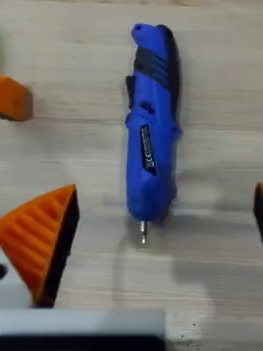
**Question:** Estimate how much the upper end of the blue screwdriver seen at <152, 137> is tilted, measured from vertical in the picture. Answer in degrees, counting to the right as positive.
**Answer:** 2

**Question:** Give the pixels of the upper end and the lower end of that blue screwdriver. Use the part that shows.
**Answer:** <155, 24> and <148, 243>

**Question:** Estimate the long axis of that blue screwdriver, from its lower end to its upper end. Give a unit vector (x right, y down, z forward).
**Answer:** [0.03, -1.00, 0.06]

